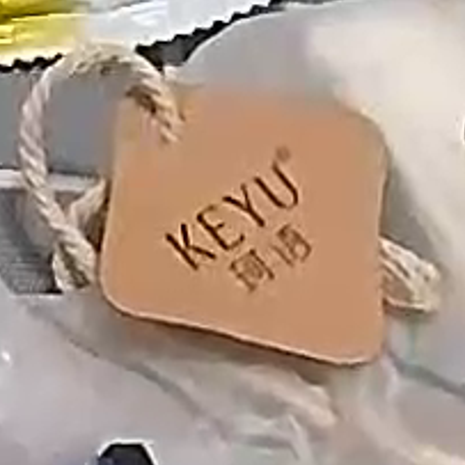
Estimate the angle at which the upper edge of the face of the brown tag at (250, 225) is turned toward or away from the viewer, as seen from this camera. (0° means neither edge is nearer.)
Away by 32 deg
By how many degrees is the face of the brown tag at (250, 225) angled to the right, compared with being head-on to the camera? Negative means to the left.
16
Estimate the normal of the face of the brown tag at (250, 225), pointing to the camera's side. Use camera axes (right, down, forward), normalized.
(0.23, -0.51, -0.83)
